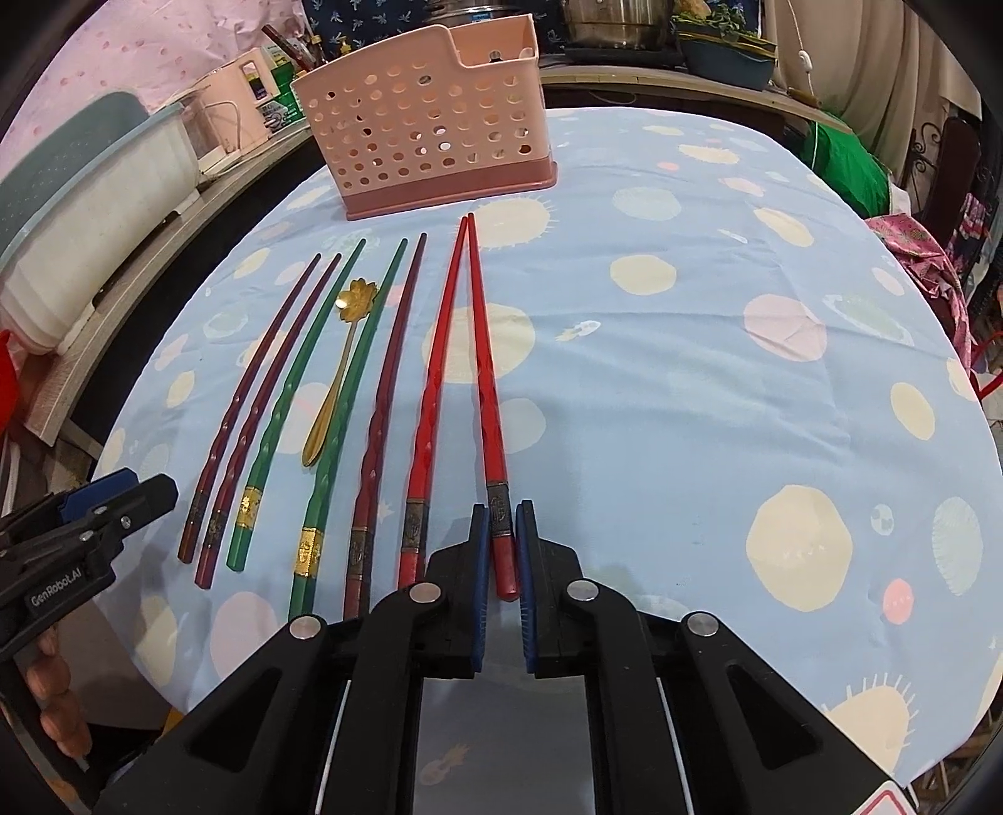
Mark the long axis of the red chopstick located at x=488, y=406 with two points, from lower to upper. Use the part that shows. x=509, y=601 and x=470, y=212
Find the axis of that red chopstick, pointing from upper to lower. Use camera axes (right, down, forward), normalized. (0.10, 0.81, -0.58)
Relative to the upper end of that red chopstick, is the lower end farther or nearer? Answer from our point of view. Nearer.
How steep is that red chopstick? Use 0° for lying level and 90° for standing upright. 0°.
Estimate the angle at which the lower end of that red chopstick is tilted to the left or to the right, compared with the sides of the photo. 6° to the right.
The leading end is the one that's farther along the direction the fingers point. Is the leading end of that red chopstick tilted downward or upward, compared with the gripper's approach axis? Upward.
